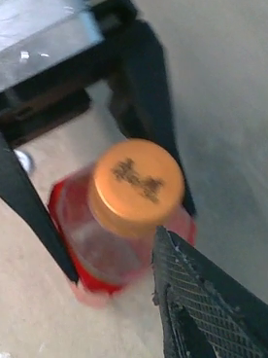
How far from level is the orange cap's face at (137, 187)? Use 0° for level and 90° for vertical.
4 degrees
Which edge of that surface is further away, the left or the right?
right
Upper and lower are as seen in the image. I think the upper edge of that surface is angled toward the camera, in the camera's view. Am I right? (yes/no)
no
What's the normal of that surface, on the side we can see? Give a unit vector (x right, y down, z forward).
(0.23, -0.25, -0.94)
